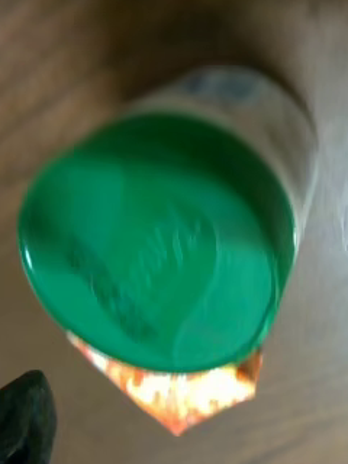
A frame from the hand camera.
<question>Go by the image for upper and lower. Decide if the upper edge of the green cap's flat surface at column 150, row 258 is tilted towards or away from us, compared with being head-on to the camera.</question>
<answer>towards</answer>
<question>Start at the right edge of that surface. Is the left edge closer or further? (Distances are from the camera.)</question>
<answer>further</answer>
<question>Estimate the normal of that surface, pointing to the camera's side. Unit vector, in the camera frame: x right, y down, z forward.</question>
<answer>[-0.28, 0.41, -0.87]</answer>
